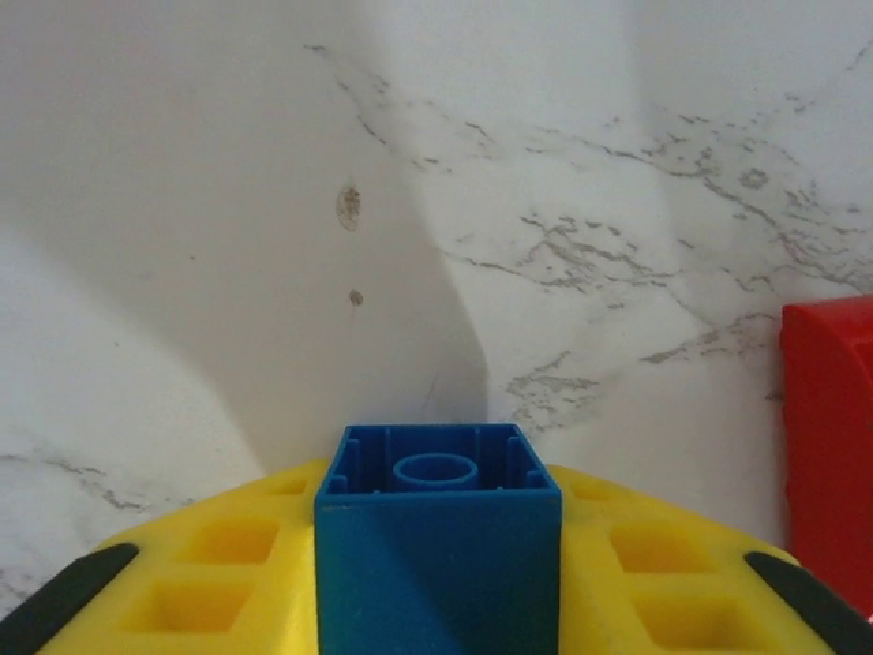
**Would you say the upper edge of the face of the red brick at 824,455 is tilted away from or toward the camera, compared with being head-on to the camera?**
Toward the camera

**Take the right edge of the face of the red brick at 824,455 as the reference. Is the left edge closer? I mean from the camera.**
No

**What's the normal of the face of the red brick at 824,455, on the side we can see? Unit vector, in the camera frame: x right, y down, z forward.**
(-0.99, 0.12, -0.10)

